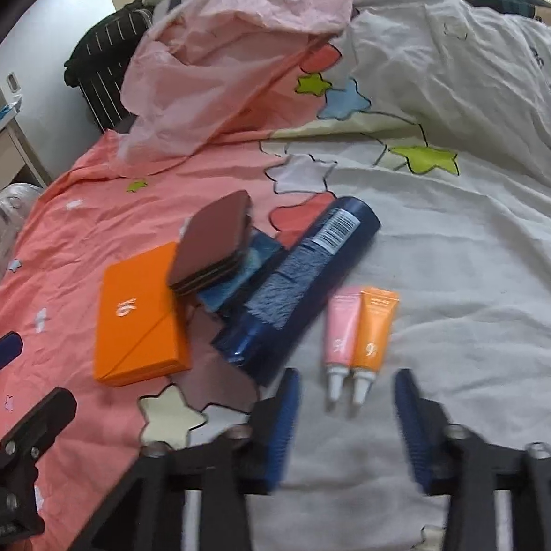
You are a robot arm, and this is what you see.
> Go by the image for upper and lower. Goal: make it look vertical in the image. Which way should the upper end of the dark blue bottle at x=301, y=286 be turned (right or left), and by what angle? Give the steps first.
Ends: upper x=367, y=205; lower x=238, y=369
Result: Turn it 38 degrees left.
